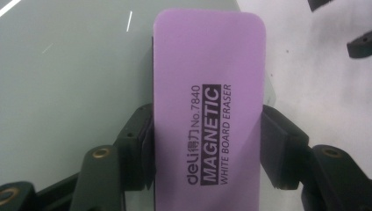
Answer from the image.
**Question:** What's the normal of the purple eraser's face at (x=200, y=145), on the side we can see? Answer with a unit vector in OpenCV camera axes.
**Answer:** x=0.13, y=0.08, z=-0.99

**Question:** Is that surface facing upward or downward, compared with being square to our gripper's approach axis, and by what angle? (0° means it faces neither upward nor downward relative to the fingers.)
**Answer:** 13 degrees upward

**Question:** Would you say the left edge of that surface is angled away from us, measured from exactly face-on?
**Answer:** No

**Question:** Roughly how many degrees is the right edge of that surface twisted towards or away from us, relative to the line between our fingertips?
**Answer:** 7 degrees away from us

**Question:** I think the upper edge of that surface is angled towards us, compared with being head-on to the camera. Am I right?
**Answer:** Yes

